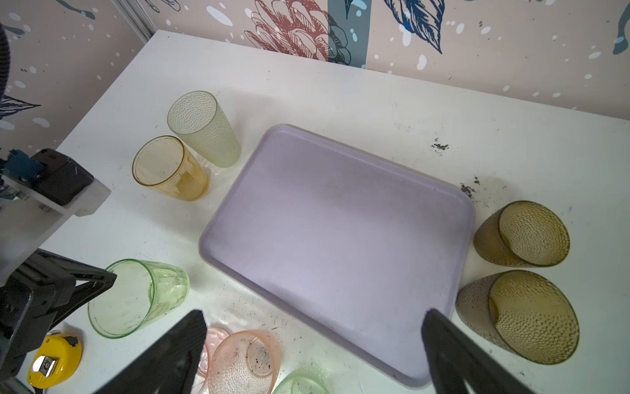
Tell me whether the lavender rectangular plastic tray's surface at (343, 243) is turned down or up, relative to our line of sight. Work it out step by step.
Normal (right, down, forward): [-0.10, -0.37, -0.92]
Result: up
